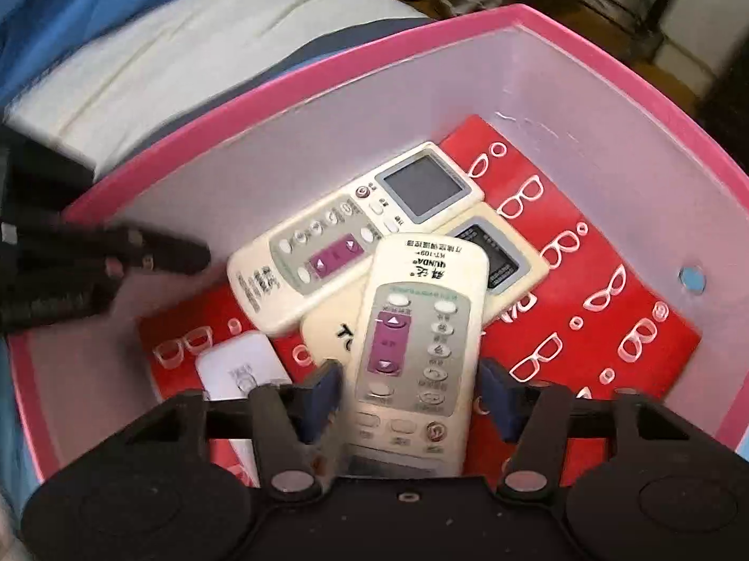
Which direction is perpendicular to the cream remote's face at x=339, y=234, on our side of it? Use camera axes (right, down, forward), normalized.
[-0.03, -0.43, -0.90]
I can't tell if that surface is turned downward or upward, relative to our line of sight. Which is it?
Upward.
